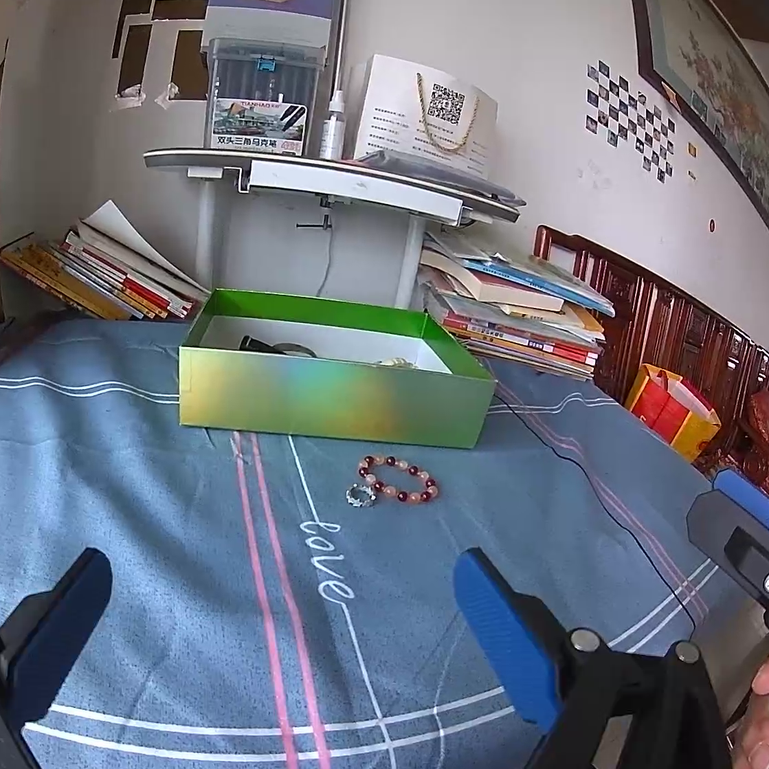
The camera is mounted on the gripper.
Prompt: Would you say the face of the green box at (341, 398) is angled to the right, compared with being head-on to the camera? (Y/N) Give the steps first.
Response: Normal (right, down, forward): [0.22, 0.45, -0.87]
Result: Y

